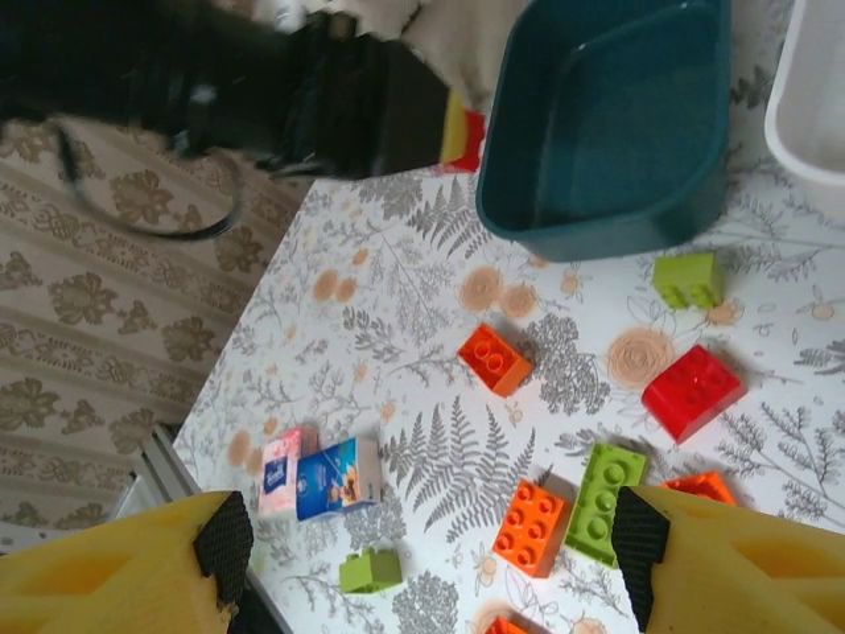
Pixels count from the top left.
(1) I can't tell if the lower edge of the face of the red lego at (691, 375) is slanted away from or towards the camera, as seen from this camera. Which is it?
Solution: Towards
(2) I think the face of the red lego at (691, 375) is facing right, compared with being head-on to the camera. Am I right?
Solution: No
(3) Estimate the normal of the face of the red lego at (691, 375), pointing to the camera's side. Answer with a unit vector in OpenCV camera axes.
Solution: x=-0.61, y=-0.35, z=-0.71
